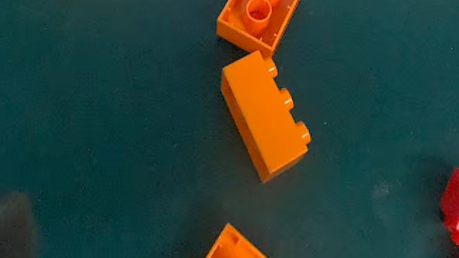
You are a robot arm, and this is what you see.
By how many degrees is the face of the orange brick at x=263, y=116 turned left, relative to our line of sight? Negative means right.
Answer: -6
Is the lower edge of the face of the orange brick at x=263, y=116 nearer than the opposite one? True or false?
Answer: True
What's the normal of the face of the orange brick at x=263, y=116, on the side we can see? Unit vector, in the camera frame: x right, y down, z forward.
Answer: (0.05, -0.18, -0.98)
